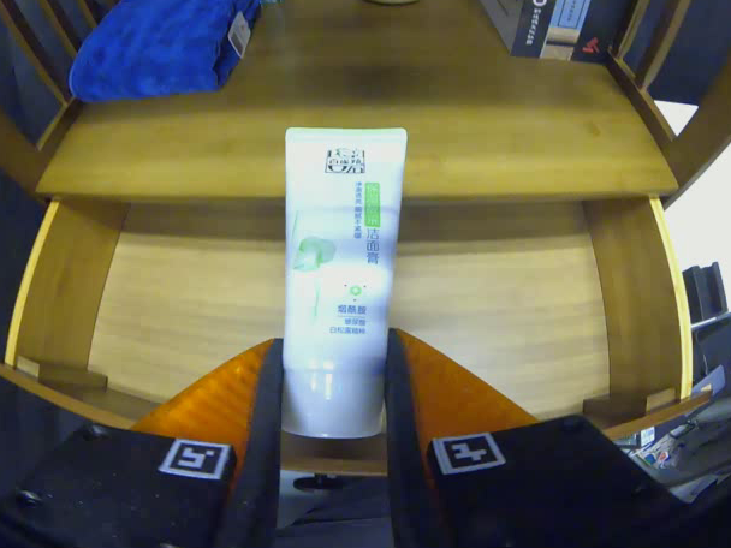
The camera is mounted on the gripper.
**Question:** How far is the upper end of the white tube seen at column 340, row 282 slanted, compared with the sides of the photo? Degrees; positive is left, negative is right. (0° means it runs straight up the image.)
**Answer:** -6

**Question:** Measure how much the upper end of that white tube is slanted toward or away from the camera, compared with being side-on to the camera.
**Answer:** 6° toward the camera.

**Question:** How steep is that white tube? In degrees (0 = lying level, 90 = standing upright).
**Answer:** 21°.

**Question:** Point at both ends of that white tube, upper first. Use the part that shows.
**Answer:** column 355, row 125 and column 323, row 437

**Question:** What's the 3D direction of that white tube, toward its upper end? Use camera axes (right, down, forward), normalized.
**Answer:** x=0.08, y=-1.00, z=-0.05

